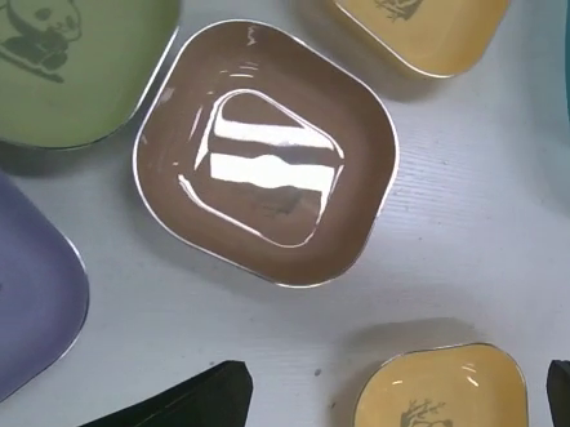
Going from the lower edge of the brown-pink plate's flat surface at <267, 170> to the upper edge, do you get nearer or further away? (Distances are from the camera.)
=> further away
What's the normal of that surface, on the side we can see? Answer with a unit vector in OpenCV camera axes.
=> x=0.19, y=-0.15, z=-0.97
